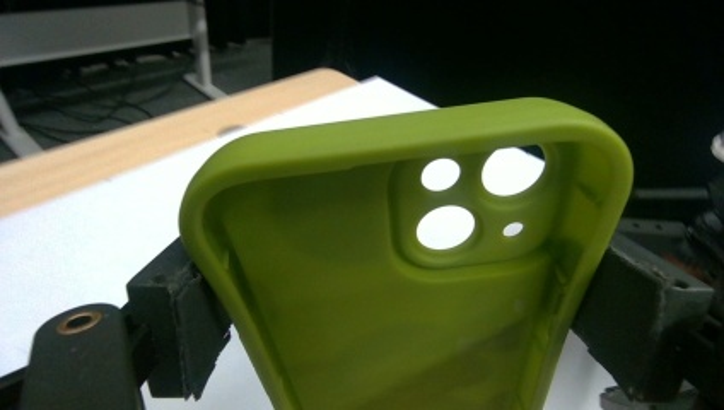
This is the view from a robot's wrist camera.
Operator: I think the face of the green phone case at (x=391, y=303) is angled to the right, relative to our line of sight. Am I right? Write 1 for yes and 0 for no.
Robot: 1
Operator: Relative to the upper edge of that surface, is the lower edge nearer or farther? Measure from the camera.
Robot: Farther.
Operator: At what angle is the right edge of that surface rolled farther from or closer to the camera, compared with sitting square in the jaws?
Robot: 5 degrees farther.
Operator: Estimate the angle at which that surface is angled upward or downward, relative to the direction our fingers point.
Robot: 11 degrees down.
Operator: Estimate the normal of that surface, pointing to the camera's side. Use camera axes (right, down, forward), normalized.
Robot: (0.09, 0.48, -0.87)
